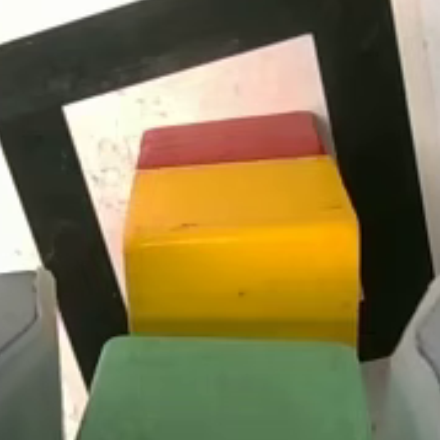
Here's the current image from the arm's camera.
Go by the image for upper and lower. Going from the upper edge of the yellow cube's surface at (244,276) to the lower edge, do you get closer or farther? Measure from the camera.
Farther.
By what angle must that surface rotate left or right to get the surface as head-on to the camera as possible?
Turn it 2° left.
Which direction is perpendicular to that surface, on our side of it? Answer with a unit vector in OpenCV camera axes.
x=0.02, y=0.24, z=-0.97
